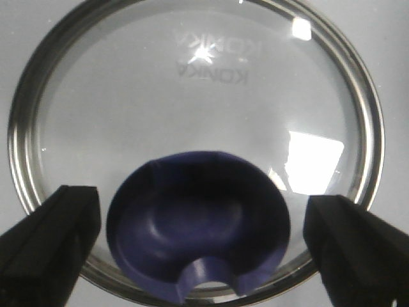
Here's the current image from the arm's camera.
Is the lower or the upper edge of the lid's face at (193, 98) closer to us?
The upper edge

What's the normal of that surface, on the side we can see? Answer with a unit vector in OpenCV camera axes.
[0.01, 0.36, -0.93]

